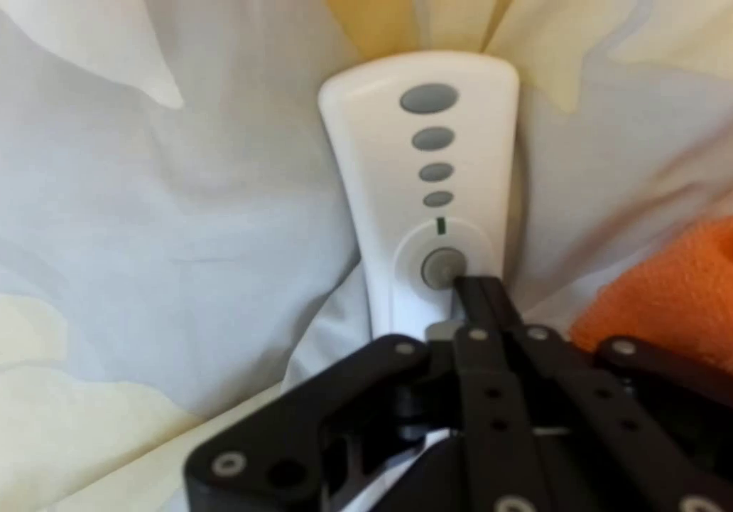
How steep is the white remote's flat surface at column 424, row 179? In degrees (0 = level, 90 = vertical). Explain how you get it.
Normal (right, down, forward): x=0.01, y=0.45, z=-0.89
Up: x=-0.08, y=0.40, z=-0.91
Result: 6°.
